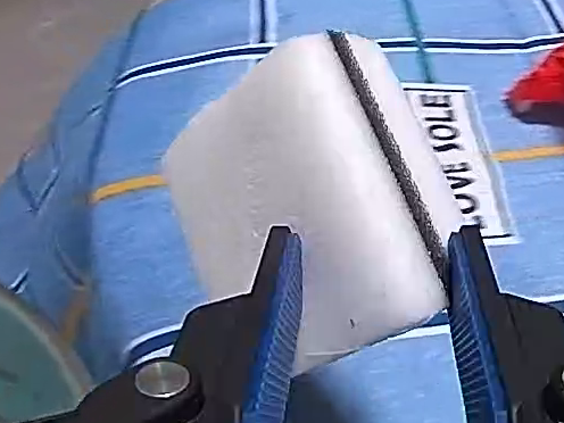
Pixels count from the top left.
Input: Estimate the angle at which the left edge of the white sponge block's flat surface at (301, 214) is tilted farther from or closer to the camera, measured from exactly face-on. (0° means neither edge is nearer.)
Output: farther by 42 degrees
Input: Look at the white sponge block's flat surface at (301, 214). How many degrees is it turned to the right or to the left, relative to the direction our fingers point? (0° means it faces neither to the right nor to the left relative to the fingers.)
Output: left by 39 degrees
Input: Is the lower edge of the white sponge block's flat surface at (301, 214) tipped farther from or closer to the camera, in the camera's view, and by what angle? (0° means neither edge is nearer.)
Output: farther by 6 degrees
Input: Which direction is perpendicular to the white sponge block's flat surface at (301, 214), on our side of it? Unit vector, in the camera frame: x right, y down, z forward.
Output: (-0.69, 0.07, -0.72)
